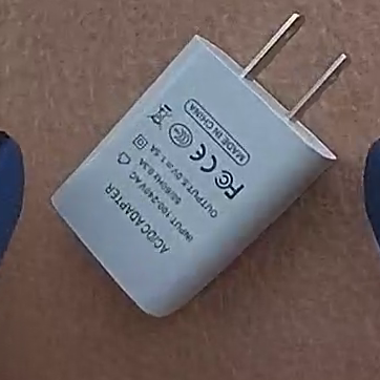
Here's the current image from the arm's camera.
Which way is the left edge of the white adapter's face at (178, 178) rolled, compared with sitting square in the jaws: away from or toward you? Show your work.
Normal (right, down, forward): x=-0.34, y=0.02, z=-0.94
Line between the fingertips: x=1.00, y=0.00, z=0.00
Result: away
